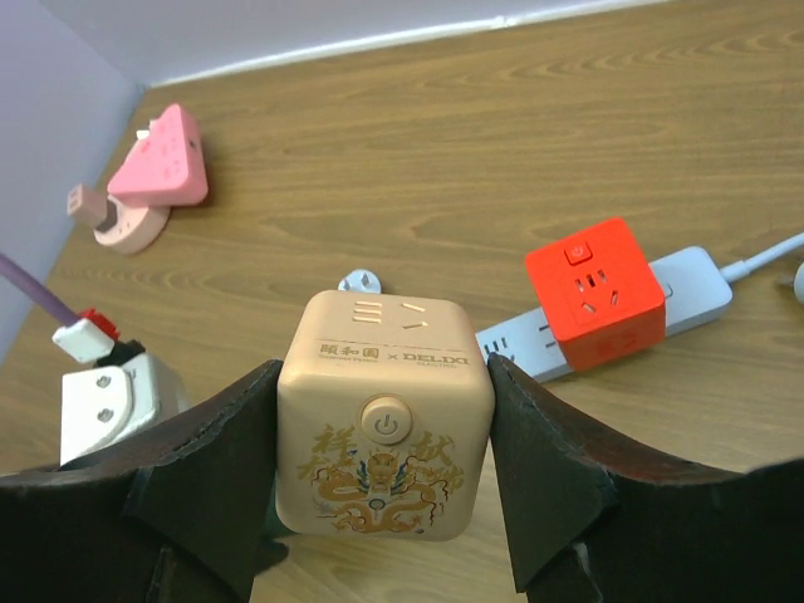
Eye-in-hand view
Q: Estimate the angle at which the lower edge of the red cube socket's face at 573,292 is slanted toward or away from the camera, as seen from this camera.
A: Toward by 23°.
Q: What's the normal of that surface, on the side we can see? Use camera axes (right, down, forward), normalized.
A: [-0.43, -0.38, -0.82]
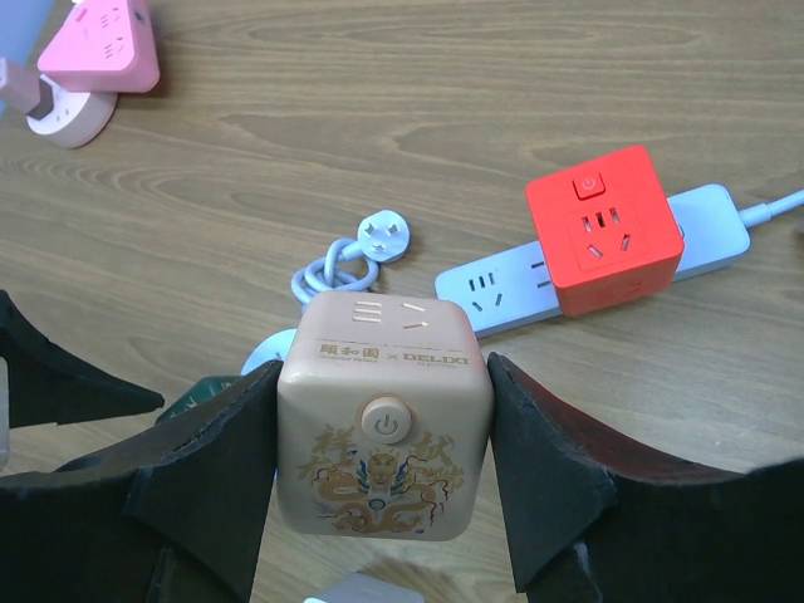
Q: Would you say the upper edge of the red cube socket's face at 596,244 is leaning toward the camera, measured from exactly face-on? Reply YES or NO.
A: NO
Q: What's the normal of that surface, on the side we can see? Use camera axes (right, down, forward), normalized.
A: [-0.37, -0.24, -0.90]
